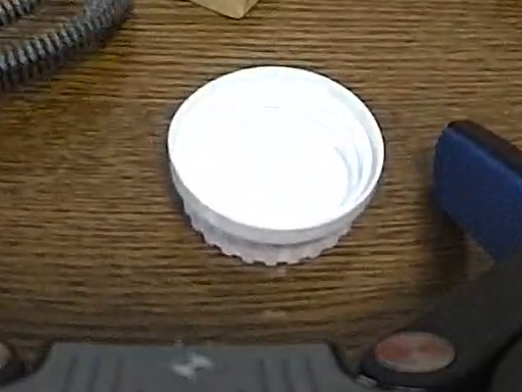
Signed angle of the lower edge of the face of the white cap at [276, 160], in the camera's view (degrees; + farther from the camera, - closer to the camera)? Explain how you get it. Normal (right, down, forward): [0.03, -0.56, -0.83]
Result: -37
